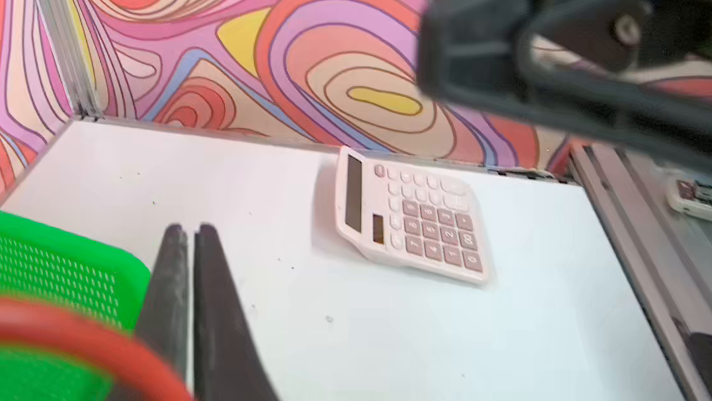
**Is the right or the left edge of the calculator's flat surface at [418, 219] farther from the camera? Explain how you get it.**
Normal (right, down, forward): (0.17, -0.65, -0.74)
Result: Right

